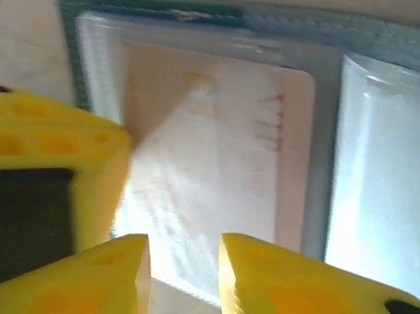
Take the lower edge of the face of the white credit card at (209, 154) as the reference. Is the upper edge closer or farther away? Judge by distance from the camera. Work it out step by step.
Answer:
Normal (right, down, forward): [-0.46, 0.51, -0.73]
Result: Closer
